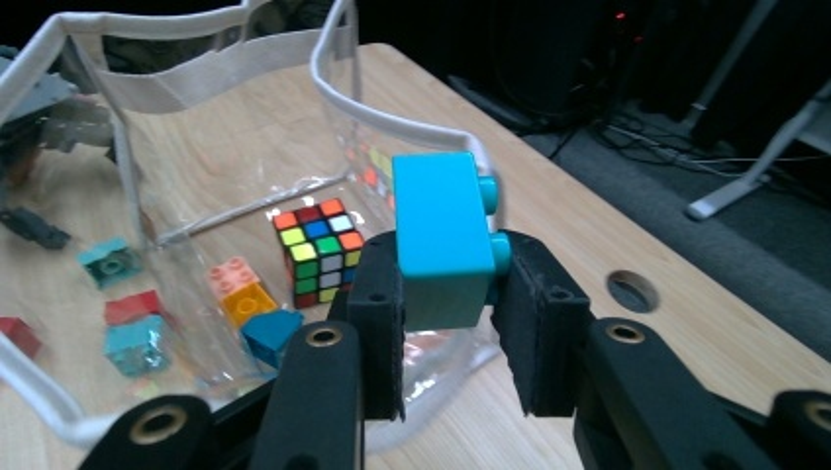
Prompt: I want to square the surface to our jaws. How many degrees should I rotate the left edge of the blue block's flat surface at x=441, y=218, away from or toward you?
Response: turn it away from me by 1°

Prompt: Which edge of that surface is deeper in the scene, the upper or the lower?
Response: upper

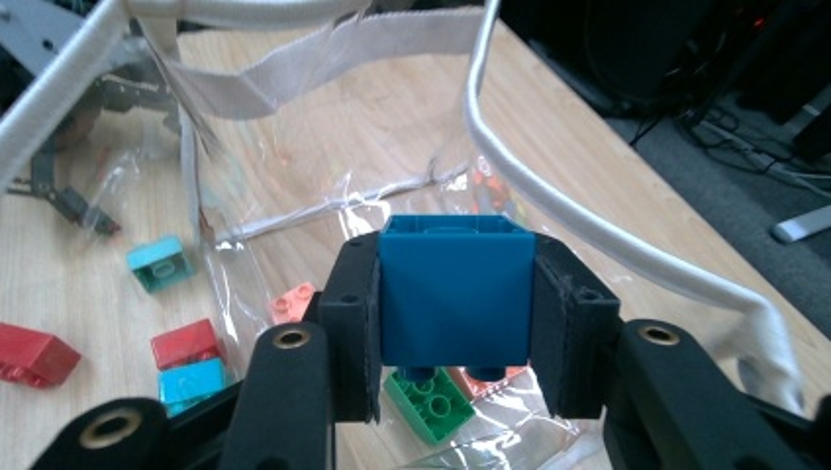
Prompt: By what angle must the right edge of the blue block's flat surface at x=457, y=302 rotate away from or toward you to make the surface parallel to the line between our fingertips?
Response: turn it away from me by 1°

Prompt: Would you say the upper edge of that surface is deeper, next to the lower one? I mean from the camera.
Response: no

